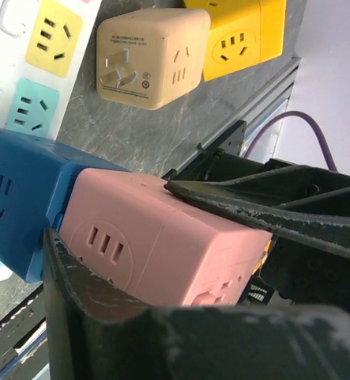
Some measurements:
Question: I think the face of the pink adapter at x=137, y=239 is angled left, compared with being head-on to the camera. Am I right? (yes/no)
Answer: yes

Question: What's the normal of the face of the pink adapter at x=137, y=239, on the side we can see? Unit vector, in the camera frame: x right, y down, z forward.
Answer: (-0.39, -0.09, -0.92)

